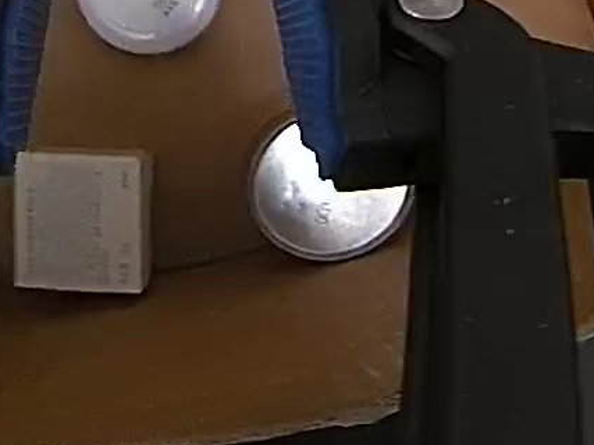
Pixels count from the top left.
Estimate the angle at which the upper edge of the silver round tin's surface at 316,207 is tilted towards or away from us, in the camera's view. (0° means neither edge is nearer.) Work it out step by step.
Normal (right, down, forward): [-0.01, 0.15, -0.99]
Result: Towards us by 8 degrees
